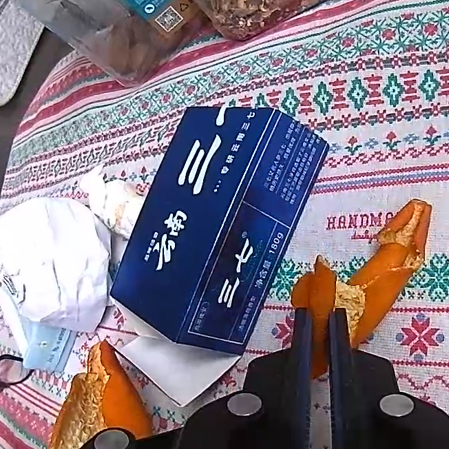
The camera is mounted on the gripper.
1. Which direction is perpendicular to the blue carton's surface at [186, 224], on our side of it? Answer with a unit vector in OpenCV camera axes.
[-0.59, -0.31, -0.75]
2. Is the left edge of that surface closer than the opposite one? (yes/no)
no
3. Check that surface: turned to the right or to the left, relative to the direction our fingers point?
left
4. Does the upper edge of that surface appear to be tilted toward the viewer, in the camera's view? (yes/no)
no
